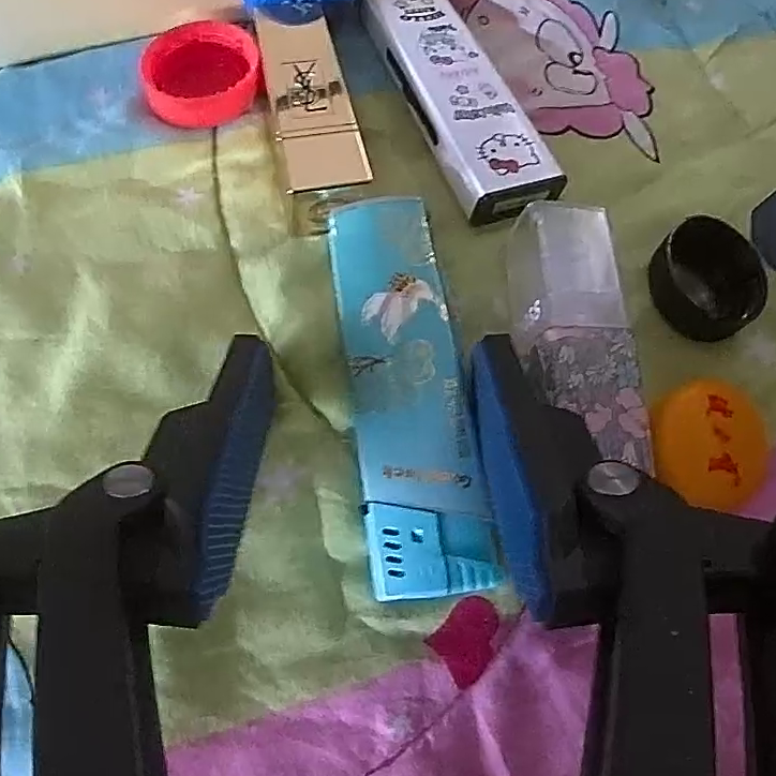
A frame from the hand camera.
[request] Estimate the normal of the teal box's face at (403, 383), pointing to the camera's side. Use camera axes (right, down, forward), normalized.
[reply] [0.02, -0.31, -0.95]
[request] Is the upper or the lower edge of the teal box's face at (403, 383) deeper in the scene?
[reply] Upper.
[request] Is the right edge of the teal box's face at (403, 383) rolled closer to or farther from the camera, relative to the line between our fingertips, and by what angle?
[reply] 0 degrees.
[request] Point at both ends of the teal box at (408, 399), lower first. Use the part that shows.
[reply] (440, 597) and (376, 199)
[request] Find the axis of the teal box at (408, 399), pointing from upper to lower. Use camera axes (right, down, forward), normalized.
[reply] [0.14, 0.94, -0.31]
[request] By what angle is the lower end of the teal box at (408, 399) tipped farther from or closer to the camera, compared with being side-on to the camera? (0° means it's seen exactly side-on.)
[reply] 19 degrees closer.
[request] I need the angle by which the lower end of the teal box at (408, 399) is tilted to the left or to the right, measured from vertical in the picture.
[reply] 9 degrees right.
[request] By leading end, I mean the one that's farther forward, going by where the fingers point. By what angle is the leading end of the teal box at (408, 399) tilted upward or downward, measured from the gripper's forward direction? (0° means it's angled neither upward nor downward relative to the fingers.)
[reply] 38 degrees up.
